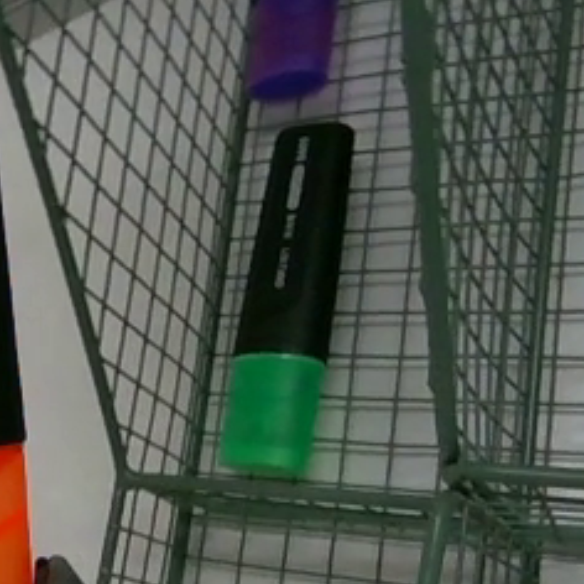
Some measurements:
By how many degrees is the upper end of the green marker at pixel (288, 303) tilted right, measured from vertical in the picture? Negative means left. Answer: 8
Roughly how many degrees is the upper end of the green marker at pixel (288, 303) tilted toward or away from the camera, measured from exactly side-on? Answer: 22 degrees away from the camera.
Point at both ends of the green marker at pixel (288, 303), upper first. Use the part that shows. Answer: (313, 121) and (263, 476)
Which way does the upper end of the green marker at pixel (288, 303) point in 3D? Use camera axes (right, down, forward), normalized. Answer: [0.11, -0.92, 0.37]
